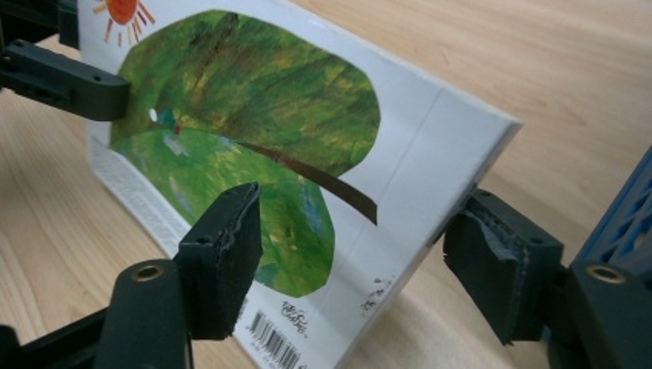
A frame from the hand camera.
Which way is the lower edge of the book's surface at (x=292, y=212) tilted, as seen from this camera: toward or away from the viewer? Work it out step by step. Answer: Normal (right, down, forward): (-0.55, 0.23, -0.80)
Result: Away from the viewer.
